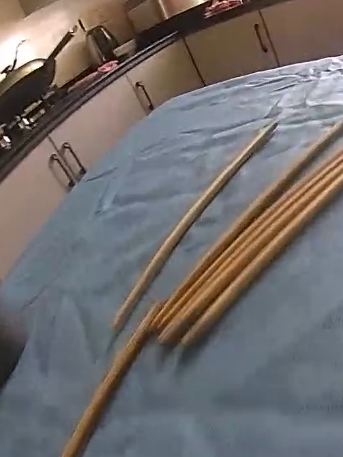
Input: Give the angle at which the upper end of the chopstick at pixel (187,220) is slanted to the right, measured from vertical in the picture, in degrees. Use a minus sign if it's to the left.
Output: 38
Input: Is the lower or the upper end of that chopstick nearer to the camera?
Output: the lower end
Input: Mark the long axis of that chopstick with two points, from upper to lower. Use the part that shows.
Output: (275,122) and (112,328)
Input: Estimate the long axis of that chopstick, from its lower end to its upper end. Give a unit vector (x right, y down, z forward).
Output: (0.54, -0.68, 0.49)
